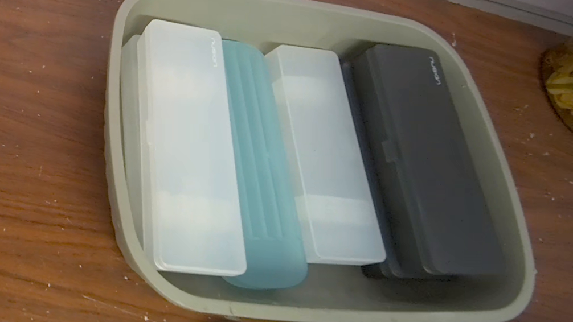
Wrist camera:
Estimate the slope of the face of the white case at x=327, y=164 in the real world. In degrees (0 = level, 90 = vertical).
2 degrees
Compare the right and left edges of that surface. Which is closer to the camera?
the left edge
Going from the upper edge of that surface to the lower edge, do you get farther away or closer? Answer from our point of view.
closer
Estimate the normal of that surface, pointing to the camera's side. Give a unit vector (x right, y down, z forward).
[0.63, -0.29, -0.72]
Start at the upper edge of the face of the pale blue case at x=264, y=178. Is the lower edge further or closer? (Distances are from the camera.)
closer
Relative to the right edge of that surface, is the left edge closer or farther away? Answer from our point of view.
closer
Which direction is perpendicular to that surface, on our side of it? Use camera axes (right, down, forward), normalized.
[0.66, -0.27, -0.70]
